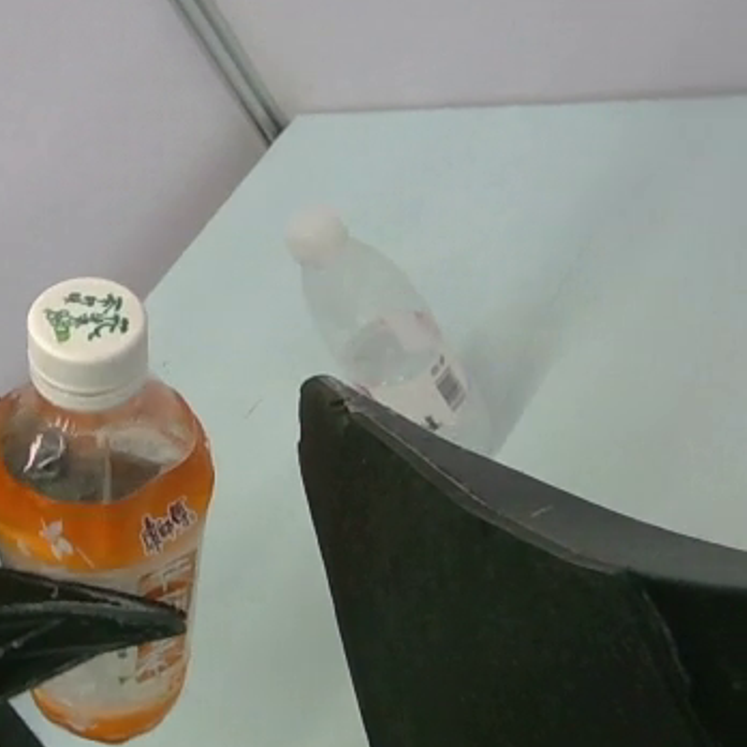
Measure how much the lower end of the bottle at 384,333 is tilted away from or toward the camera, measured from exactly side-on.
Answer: away from the camera by 37°
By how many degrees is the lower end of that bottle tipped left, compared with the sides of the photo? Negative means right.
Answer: -39
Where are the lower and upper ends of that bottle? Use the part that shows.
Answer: 482,455 and 292,219
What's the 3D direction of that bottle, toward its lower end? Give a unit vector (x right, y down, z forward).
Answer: (0.49, 0.62, 0.61)
